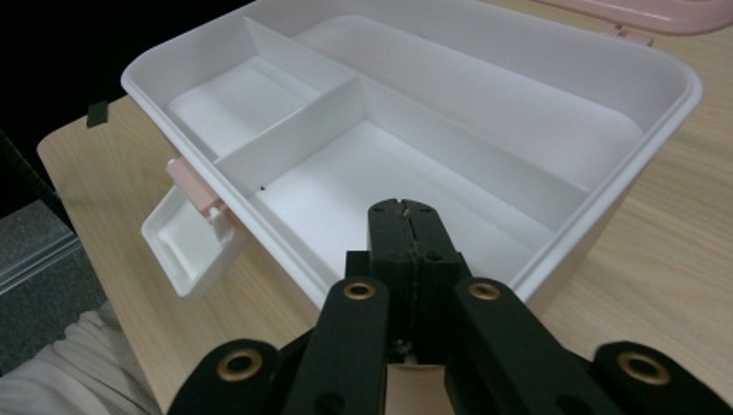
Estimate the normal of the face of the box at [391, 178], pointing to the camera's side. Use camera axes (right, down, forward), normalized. [-0.12, -0.63, -0.77]
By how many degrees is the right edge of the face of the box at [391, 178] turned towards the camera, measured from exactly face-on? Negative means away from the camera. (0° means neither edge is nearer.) 5
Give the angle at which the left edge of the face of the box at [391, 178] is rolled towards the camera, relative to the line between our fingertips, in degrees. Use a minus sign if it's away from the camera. -7
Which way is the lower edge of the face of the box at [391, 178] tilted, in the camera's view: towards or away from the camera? Towards.
